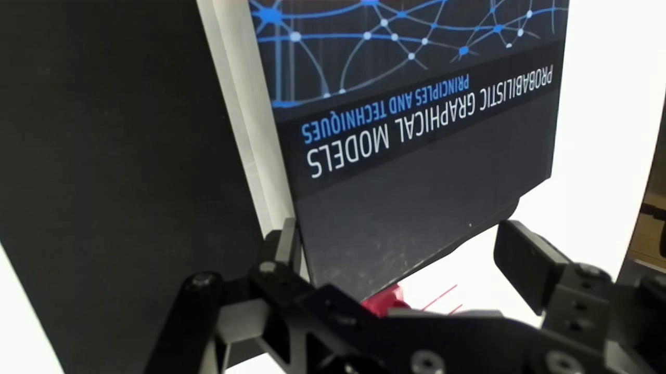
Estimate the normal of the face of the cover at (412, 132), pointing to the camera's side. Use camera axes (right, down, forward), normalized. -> [0.57, 0.25, -0.78]
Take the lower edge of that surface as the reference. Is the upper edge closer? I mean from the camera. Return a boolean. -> true
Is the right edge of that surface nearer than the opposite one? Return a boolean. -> false
